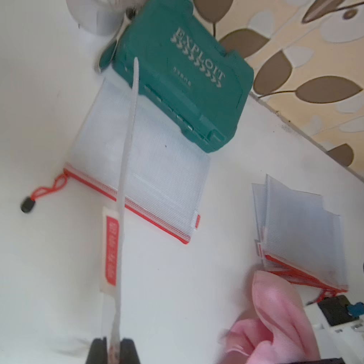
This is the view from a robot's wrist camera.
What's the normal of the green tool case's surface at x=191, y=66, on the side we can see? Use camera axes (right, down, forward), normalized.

(0.61, -0.26, -0.75)

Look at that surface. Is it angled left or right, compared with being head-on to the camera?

Right

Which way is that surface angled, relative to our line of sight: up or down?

Up

